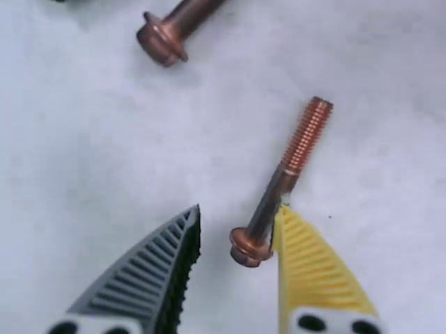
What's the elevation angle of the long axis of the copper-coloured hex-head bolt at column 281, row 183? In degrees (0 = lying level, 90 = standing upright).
3°

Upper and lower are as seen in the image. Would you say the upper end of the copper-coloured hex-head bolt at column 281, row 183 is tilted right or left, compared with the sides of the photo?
right

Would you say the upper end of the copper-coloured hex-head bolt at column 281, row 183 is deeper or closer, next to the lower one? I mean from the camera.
closer

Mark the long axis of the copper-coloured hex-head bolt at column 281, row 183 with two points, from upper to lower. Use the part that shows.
column 325, row 100 and column 239, row 263

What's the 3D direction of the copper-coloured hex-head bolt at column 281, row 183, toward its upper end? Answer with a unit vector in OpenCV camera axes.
x=0.38, y=-0.86, z=-0.34

